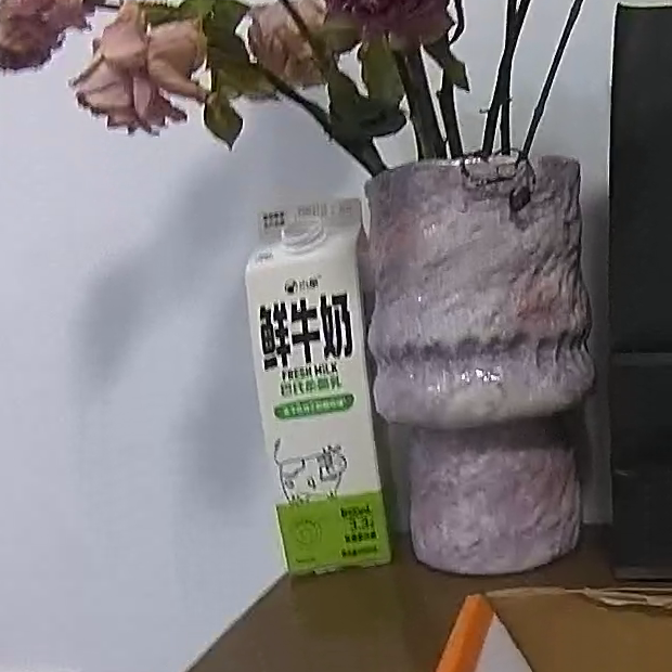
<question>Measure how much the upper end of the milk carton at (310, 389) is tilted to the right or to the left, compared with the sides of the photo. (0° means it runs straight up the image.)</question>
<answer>7 degrees to the left</answer>
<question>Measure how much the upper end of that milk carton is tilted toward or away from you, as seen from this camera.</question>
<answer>6 degrees toward me</answer>
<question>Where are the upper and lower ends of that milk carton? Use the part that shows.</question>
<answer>(293, 208) and (341, 571)</answer>
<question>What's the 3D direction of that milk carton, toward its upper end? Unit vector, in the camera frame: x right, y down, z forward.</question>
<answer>[-0.14, -0.99, -0.04]</answer>
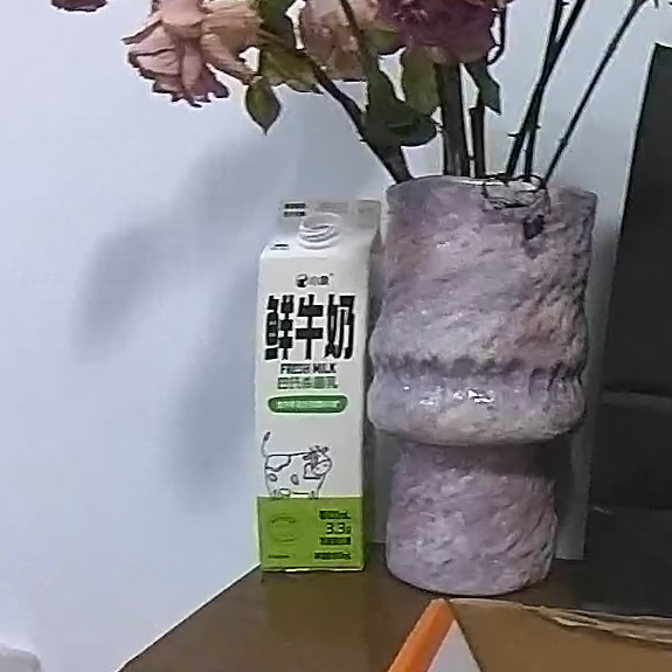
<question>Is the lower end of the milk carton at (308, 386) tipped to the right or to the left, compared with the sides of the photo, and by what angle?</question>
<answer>1 degree to the left</answer>
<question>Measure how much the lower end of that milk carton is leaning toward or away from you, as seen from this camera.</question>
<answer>6 degrees away from me</answer>
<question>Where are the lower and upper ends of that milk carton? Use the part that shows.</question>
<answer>(313, 573) and (318, 200)</answer>
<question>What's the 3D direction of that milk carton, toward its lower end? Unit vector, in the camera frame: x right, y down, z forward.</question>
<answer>[-0.01, 1.00, 0.04]</answer>
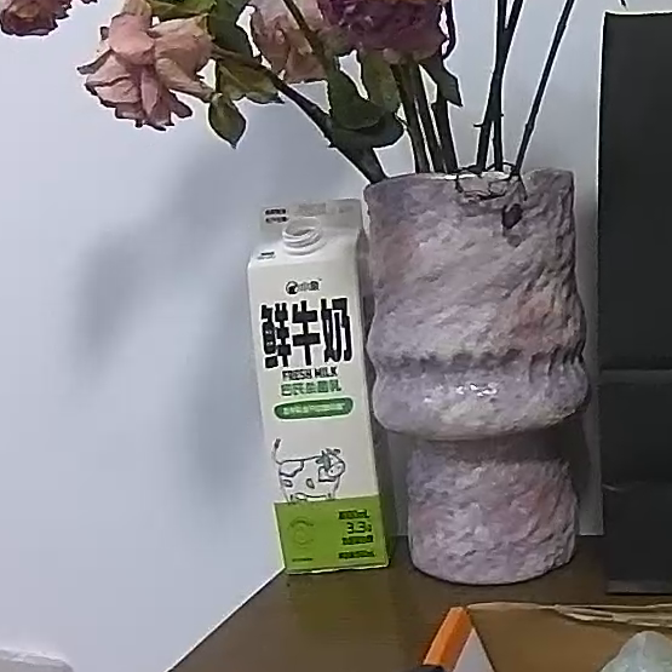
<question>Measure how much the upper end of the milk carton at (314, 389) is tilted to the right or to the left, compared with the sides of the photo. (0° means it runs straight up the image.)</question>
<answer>7 degrees to the left</answer>
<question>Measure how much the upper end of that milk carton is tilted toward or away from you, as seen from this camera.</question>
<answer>7 degrees toward me</answer>
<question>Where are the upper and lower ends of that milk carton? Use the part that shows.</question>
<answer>(296, 205) and (344, 572)</answer>
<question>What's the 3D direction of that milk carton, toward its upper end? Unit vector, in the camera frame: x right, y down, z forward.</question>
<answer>[-0.13, -0.99, -0.07]</answer>
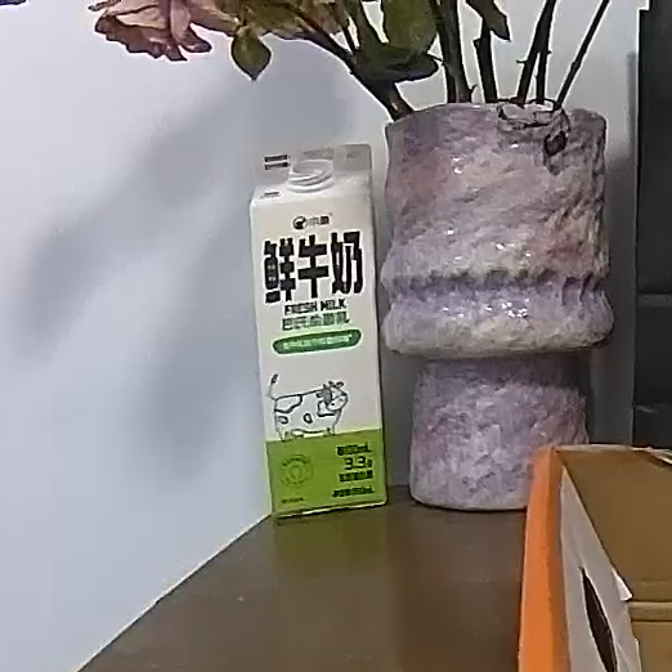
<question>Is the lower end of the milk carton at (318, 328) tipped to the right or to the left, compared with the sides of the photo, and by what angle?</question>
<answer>4 degrees to the right</answer>
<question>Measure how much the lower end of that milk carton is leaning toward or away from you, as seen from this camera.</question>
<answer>1 degree away from me</answer>
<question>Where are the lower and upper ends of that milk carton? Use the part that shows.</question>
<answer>(336, 509) and (308, 149)</answer>
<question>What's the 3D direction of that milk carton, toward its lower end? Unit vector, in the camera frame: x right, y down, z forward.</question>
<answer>[0.11, 0.99, 0.02]</answer>
